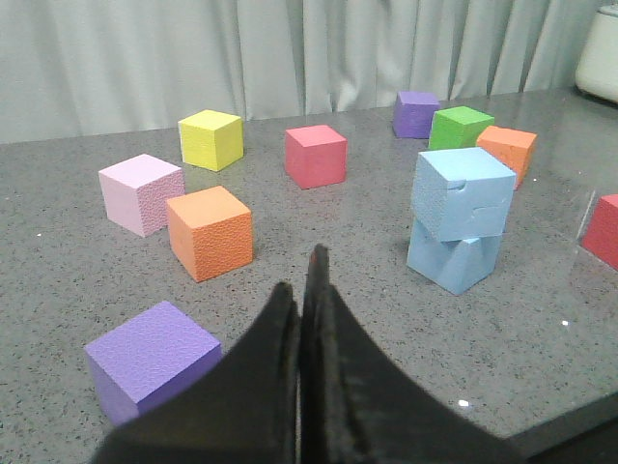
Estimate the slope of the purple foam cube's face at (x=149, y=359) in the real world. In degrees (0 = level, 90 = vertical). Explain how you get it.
Normal (right, down, forward): (0.03, -0.83, -0.55)
Up: (0.03, -0.84, -0.55)
Result: 0 deg

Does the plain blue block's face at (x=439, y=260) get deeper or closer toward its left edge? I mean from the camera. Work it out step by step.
Normal (right, down, forward): (-0.75, 0.34, -0.57)
Result: deeper

